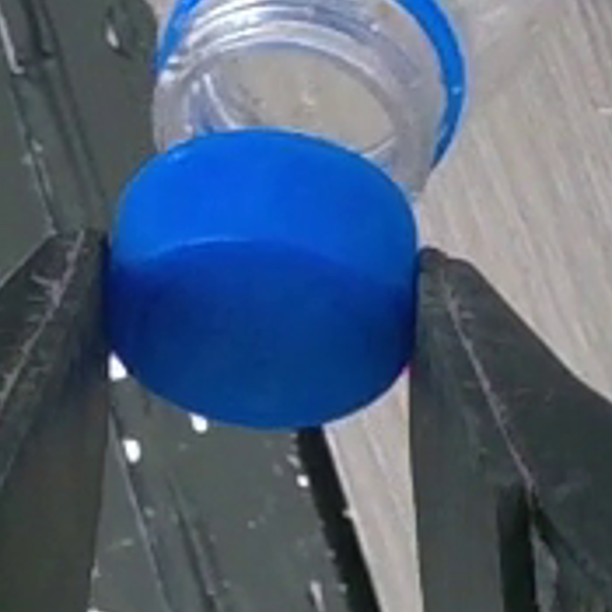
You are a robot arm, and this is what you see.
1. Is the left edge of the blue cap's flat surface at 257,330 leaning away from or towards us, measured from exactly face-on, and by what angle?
away by 5 degrees
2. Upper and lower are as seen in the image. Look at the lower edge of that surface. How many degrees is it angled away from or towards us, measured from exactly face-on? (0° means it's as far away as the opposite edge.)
away by 41 degrees
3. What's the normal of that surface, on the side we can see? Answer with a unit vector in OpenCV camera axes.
x=-0.04, y=0.65, z=-0.76
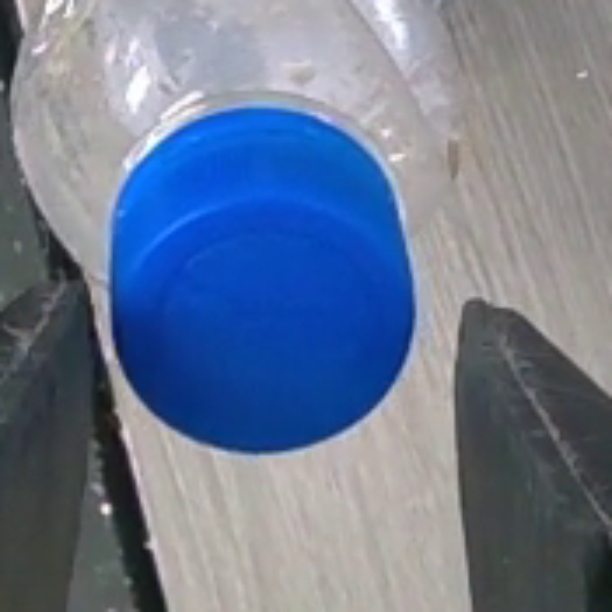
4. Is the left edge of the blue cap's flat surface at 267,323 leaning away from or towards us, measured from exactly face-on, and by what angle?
towards by 5 degrees
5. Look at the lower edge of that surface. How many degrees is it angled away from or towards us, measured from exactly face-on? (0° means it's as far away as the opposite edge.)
away by 28 degrees
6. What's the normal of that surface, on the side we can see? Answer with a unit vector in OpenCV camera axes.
x=0.10, y=0.46, z=-0.88
